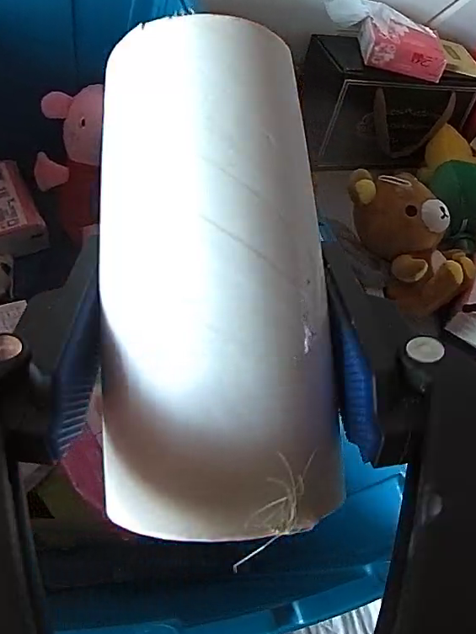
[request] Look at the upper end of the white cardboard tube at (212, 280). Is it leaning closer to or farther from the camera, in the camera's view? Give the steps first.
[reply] Ends: upper (197, 14); lower (227, 540)
Axis, lower to upper (right, down, forward): (-0.07, -0.99, 0.07)
Result: Farther.
